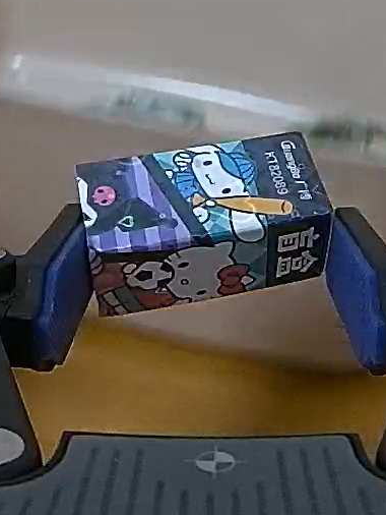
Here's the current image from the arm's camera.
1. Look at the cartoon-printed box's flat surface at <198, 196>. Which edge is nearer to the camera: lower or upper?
The lower edge.
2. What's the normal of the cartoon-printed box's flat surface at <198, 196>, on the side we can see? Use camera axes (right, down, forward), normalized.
[-0.02, -0.50, -0.87]
